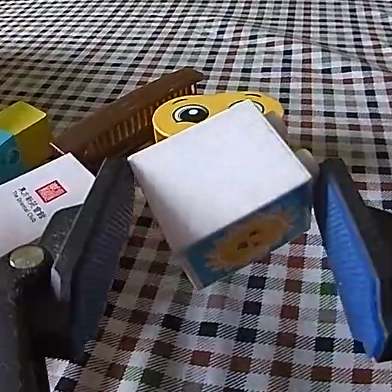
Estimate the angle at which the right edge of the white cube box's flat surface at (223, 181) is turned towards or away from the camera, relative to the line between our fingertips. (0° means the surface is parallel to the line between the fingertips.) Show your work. Normal (right, down, forward): [-0.18, -0.46, -0.87]
Line between the fingertips: [1.00, 0.01, -0.05]
Result: 8 degrees towards.
